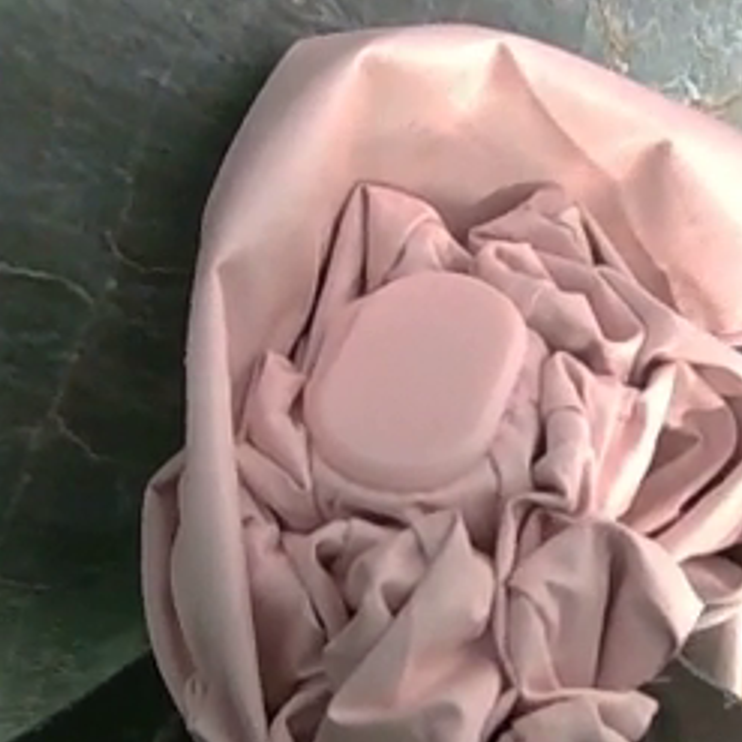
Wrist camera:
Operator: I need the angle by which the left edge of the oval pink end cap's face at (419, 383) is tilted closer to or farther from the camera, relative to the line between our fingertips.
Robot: 6 deg farther from the camera
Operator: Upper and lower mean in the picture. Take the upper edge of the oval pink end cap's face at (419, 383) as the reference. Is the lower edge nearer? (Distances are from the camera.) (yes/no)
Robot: yes
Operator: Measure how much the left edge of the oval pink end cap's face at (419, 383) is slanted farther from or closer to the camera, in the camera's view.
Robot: 8 deg farther from the camera
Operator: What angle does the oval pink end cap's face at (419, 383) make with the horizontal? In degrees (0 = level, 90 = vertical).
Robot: 85 deg
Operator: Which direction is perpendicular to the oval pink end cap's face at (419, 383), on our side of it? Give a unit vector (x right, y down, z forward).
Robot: (-0.15, -0.50, -0.85)
